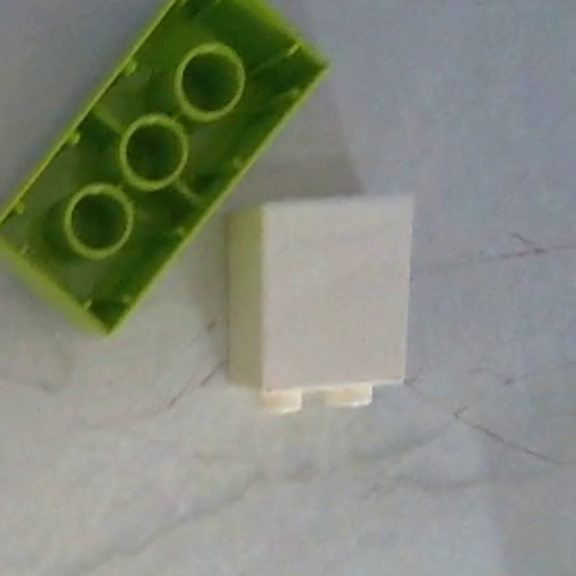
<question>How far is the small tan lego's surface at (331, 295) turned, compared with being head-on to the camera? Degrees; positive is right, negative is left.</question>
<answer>32</answer>
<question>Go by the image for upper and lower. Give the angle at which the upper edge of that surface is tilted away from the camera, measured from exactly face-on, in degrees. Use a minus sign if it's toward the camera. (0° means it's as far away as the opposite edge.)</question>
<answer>-1</answer>
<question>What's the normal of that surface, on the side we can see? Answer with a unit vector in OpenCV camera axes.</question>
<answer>[0.49, 0.00, -0.87]</answer>
